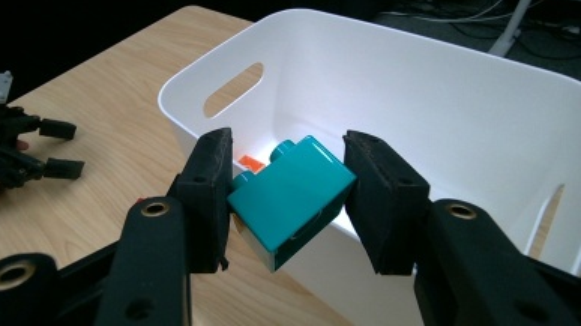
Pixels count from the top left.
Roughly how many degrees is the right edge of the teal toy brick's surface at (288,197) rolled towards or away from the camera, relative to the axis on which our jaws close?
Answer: 6° towards
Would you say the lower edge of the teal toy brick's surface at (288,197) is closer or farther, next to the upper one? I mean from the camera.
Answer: Closer
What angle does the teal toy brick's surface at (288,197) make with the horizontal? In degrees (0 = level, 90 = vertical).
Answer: 11°
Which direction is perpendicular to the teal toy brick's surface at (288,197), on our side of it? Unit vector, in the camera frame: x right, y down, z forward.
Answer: x=-0.01, y=-0.49, z=-0.87
